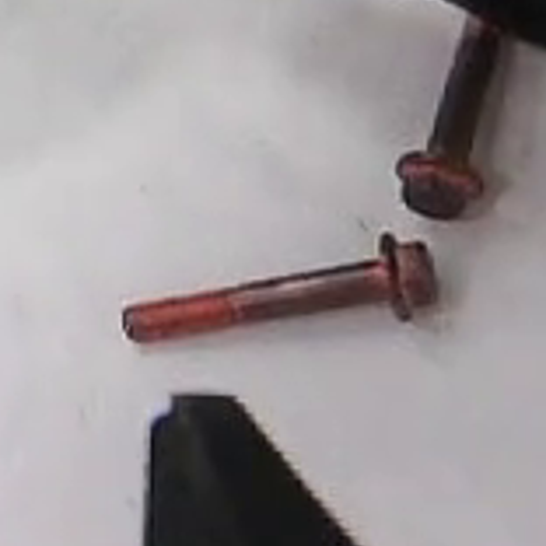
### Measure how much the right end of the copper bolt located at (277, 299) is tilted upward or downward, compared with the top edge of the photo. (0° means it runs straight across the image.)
10 degrees upward

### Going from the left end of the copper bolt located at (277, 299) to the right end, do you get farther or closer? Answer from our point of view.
closer

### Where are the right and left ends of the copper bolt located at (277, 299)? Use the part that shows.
(435, 270) and (124, 327)

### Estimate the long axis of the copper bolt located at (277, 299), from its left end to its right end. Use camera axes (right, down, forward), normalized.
x=0.96, y=-0.19, z=-0.21

